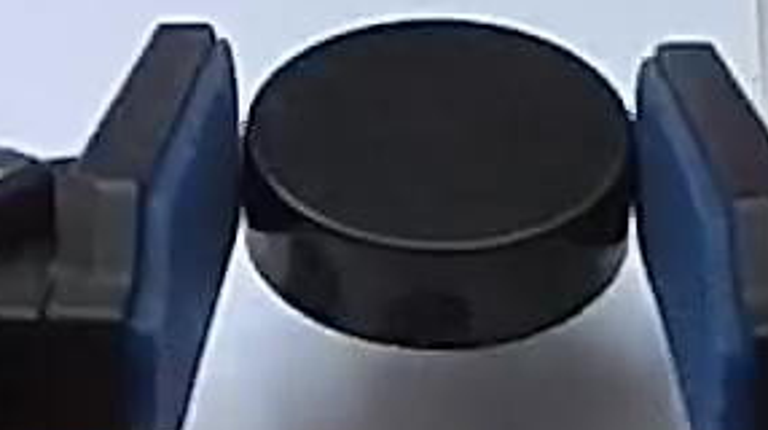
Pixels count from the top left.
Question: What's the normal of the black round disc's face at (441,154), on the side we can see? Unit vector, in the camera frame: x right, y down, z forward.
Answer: x=-0.06, y=-0.70, z=-0.71

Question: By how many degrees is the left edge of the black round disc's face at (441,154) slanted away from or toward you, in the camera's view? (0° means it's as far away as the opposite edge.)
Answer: 3 deg away

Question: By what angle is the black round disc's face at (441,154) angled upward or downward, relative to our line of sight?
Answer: 46 deg up

